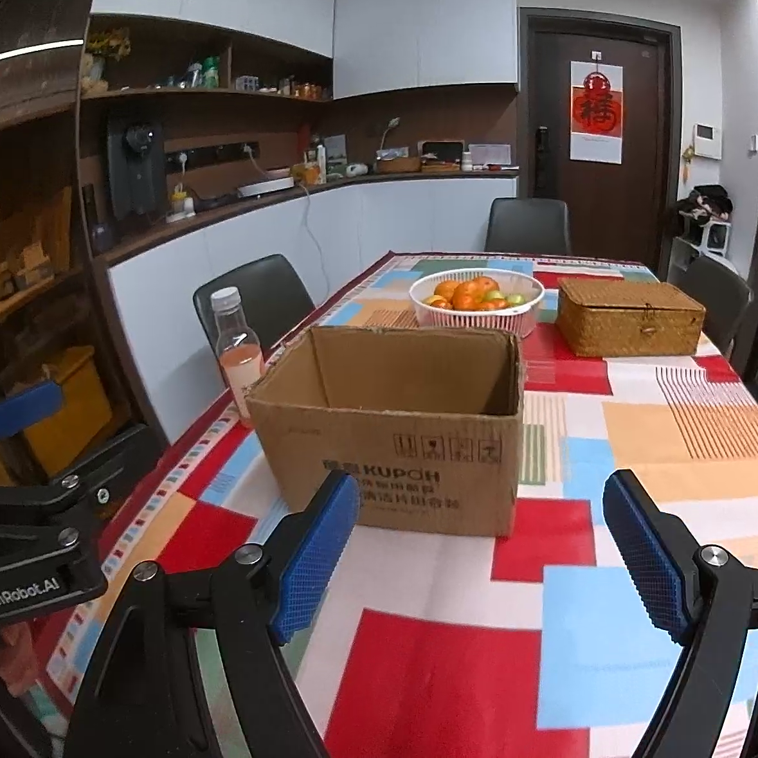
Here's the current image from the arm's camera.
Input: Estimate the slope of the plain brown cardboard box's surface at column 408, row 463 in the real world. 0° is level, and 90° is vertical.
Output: 89°.
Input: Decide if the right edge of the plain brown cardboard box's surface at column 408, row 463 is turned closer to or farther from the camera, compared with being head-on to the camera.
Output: Closer.
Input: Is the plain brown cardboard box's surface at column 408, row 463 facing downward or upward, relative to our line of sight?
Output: Down.
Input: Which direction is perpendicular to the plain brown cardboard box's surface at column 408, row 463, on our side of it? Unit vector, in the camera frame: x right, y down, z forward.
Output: [-0.29, 0.54, -0.79]
